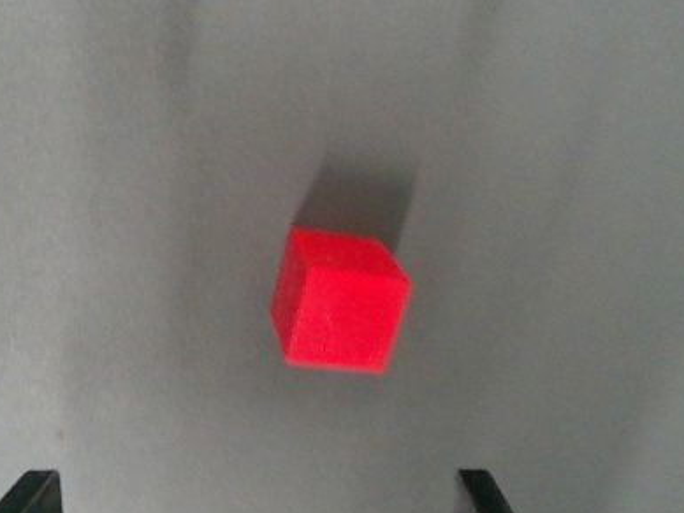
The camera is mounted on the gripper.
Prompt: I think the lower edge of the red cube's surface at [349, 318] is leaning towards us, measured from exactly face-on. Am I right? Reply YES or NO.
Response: NO

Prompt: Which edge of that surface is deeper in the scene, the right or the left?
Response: Right.

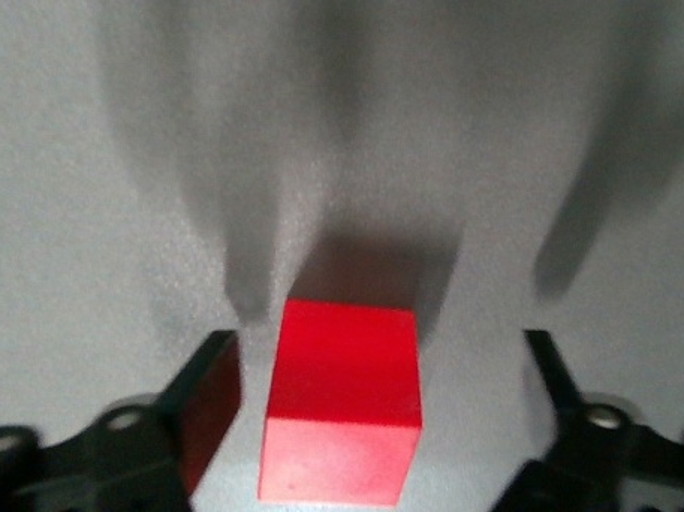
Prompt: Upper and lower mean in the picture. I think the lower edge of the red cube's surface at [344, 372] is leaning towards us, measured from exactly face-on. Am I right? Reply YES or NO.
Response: YES

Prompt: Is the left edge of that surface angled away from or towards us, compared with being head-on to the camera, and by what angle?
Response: Towards by 8 degrees.

